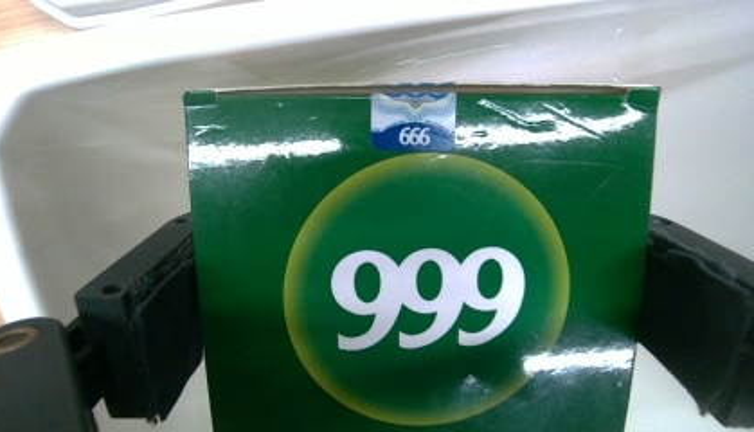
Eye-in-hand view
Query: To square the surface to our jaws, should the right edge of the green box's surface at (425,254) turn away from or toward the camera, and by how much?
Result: Turn it toward the camera by 3°
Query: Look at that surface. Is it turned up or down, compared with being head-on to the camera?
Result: Down
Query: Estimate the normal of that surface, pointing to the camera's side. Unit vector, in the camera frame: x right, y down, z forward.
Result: (0.07, 0.15, -0.99)
